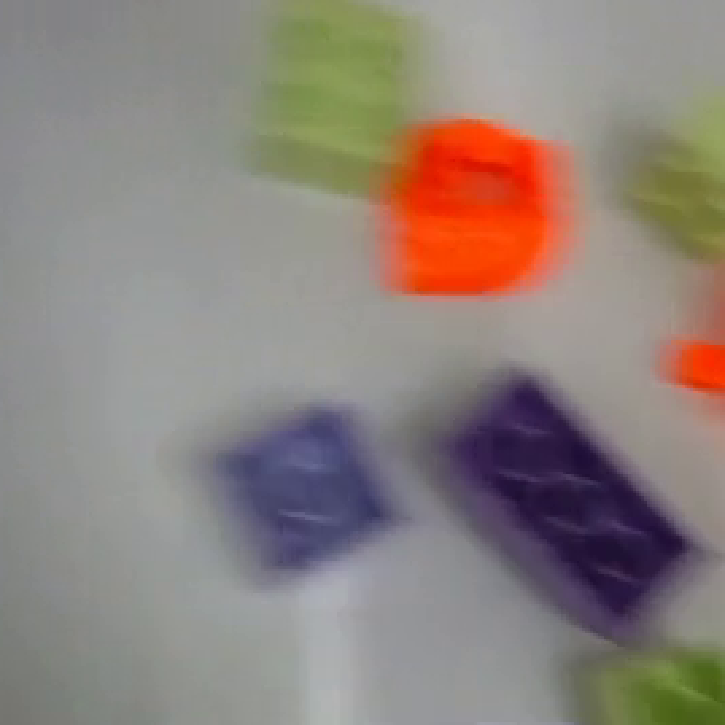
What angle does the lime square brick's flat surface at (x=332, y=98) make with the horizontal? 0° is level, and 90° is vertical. 7 deg
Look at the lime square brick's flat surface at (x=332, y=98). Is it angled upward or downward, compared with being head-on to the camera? up
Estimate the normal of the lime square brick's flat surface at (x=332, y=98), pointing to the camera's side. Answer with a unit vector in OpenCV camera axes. [0.05, -0.32, -0.95]
